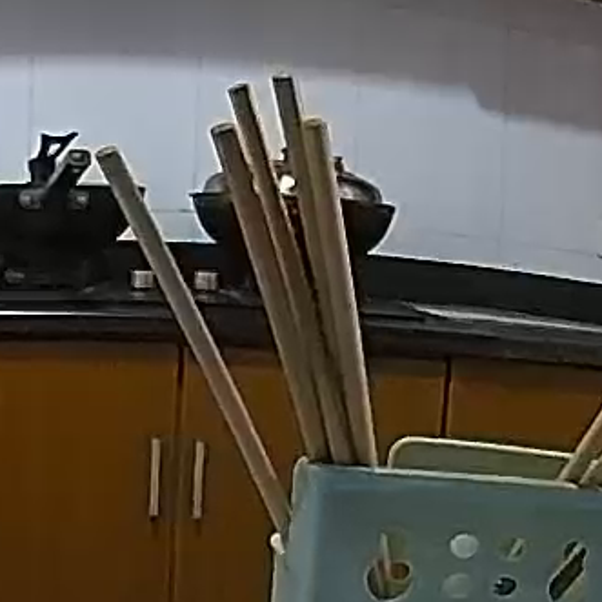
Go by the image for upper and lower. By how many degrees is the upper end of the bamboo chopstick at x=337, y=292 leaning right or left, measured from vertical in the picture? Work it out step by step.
Ends: upper x=303, y=119; lower x=367, y=467
Result: 10 degrees left
